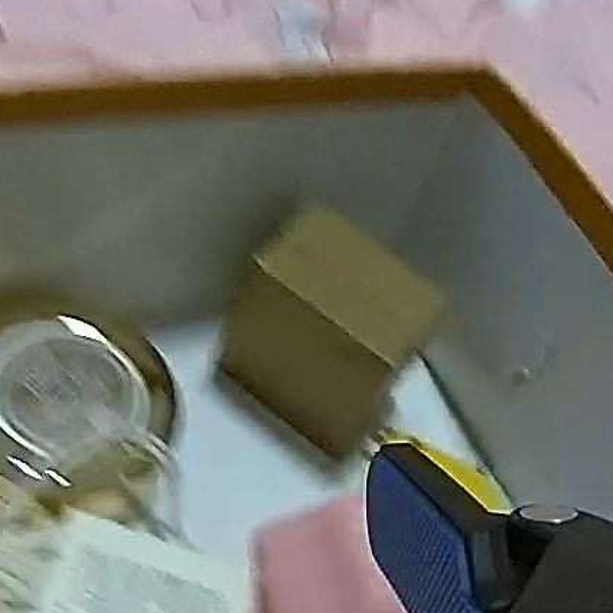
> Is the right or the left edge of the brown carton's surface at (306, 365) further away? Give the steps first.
Normal (right, down, forward): [-0.52, 0.51, -0.69]
Result: The left edge
